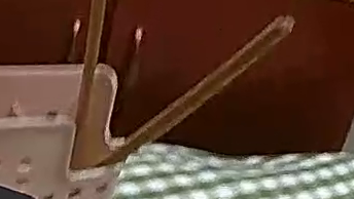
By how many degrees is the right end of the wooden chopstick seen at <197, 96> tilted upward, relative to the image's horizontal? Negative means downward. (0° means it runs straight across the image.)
38

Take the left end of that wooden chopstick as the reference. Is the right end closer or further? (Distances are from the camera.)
closer

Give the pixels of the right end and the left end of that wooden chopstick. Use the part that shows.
<293, 18> and <96, 169>

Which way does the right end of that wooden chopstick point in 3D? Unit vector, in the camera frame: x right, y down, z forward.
[0.67, -0.50, -0.54]

